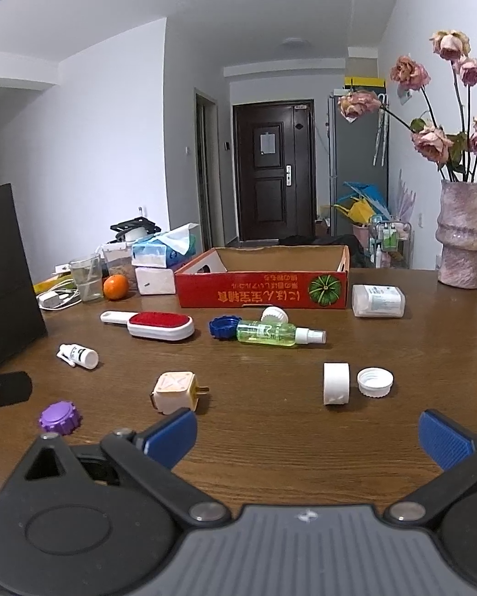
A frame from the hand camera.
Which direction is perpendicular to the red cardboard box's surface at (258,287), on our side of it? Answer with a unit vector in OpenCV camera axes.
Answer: x=-0.27, y=0.39, z=-0.88
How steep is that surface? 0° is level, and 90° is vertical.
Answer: 88°
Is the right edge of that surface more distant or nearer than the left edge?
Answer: Nearer
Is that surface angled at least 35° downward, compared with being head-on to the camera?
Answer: No
